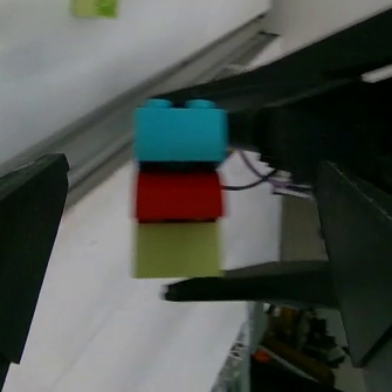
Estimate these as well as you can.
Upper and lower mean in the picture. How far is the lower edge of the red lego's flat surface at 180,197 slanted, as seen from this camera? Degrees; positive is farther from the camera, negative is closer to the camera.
-11
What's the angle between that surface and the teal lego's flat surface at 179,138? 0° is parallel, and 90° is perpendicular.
13°
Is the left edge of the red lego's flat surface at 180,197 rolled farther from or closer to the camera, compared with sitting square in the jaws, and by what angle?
3° closer
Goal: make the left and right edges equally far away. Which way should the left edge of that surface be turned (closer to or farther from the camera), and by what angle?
0°
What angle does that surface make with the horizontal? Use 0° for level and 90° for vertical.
67°
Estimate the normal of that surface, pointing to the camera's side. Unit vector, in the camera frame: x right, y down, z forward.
[0.03, -0.20, -0.98]
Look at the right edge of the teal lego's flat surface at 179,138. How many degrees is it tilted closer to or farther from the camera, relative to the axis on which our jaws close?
1° farther
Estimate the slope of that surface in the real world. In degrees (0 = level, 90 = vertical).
67°
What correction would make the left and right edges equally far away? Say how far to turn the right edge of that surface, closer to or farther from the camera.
turn it 3° farther from the camera
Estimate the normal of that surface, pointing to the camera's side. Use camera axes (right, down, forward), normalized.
[-0.02, 0.02, -1.00]
